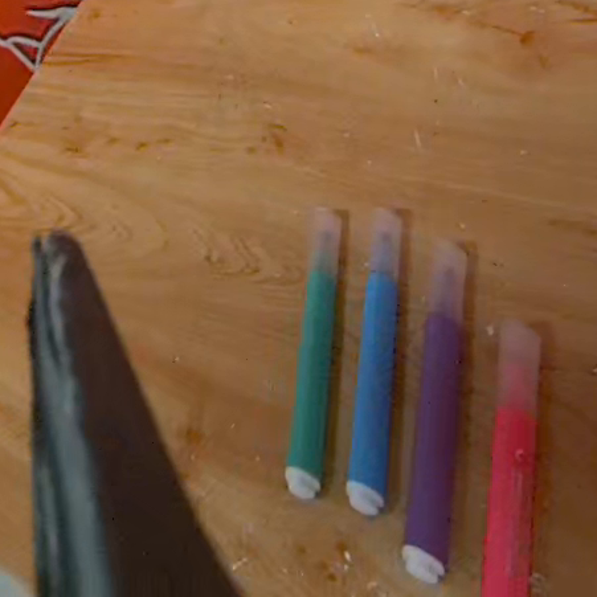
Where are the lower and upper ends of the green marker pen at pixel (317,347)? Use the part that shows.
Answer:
(304,500) and (329,210)
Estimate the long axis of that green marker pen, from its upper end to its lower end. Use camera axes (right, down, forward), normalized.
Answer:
(-0.17, 0.83, -0.52)
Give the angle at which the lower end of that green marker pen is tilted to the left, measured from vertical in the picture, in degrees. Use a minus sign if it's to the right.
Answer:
5
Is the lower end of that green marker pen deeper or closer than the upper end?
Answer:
Closer
